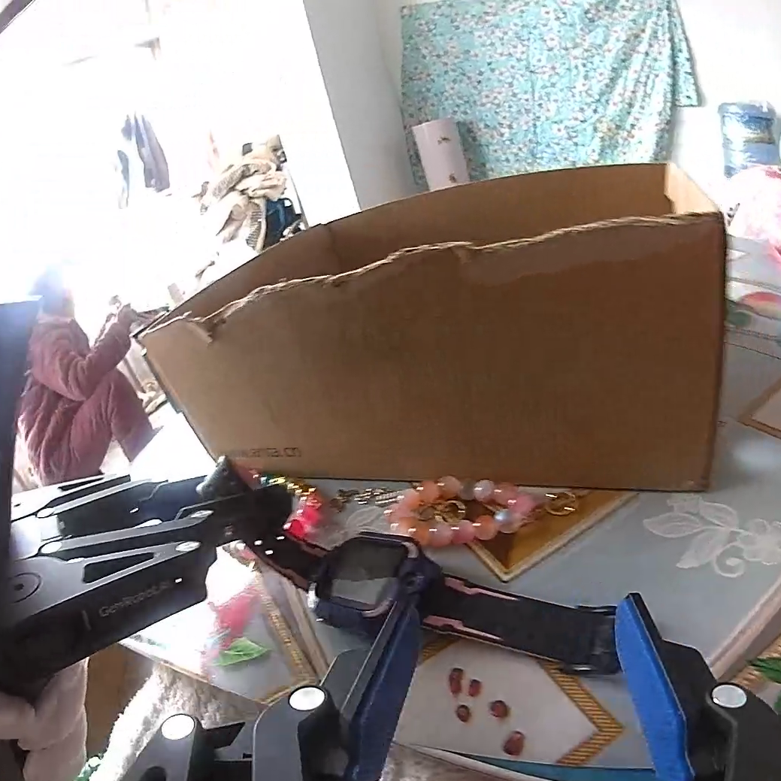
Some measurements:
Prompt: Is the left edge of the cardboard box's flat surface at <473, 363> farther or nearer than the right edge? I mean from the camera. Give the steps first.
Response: Normal (right, down, forward): [-0.41, 0.57, -0.71]
Result: farther

